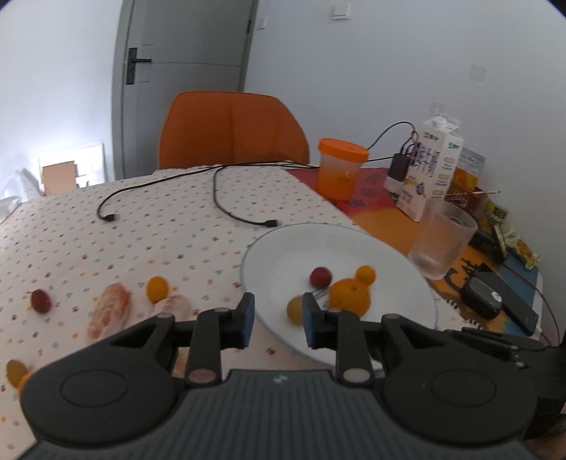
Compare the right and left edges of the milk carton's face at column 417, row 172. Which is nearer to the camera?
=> right
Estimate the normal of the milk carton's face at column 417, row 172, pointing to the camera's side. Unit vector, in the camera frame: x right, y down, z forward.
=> [-0.93, 0.07, -0.36]
